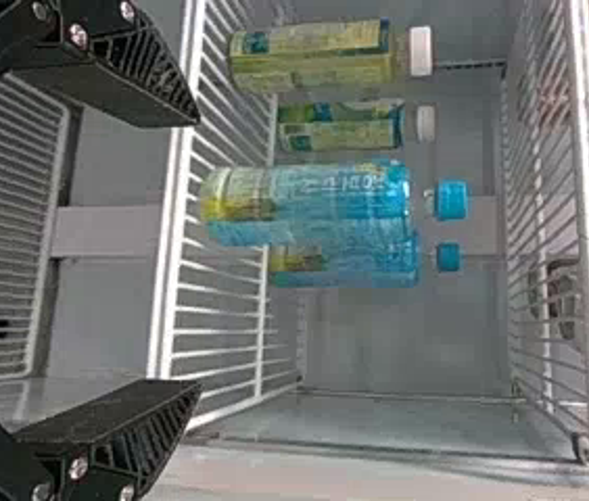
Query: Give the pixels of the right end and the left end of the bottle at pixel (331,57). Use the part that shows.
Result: (431,49) and (230,65)
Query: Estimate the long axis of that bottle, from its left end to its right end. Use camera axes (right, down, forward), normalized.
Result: [0.96, -0.02, -0.29]
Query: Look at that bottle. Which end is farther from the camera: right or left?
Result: left
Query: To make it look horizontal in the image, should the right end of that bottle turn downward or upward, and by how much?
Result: turn it down by 5°
